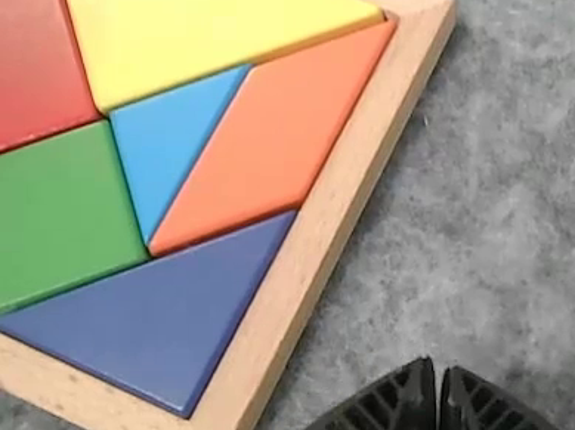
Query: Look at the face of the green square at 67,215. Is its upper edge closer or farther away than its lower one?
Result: farther away
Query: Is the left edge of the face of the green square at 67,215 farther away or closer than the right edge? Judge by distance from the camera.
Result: farther away
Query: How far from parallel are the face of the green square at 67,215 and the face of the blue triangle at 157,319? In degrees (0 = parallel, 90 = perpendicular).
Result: 1 deg
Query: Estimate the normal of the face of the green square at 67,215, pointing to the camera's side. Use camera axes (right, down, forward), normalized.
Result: [-0.27, -0.34, -0.90]
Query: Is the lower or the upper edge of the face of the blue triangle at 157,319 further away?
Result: upper
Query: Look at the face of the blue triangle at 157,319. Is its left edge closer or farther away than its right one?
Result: farther away
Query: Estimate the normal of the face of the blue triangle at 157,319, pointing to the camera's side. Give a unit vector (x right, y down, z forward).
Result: [-0.27, -0.32, -0.91]
